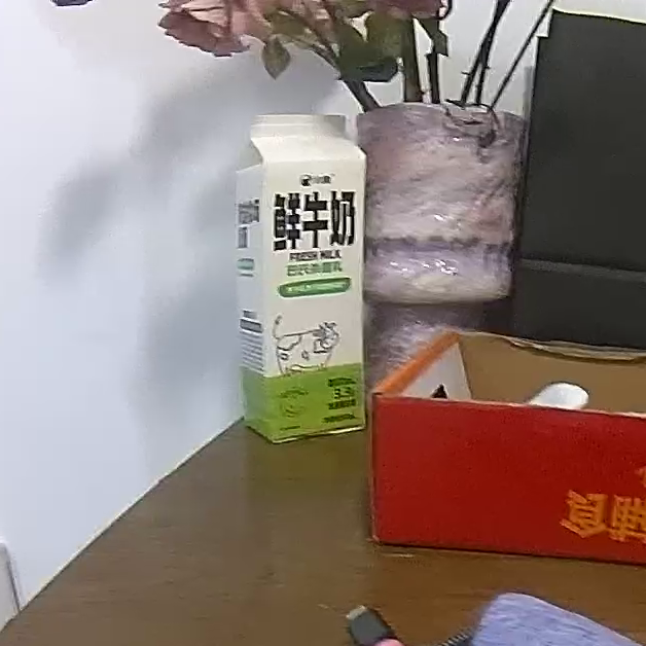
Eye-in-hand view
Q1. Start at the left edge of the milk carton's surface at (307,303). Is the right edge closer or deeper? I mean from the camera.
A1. deeper

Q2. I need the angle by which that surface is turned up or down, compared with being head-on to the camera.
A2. 4° down

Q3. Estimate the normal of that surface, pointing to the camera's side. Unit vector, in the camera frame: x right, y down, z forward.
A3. x=0.35, y=0.09, z=-0.93

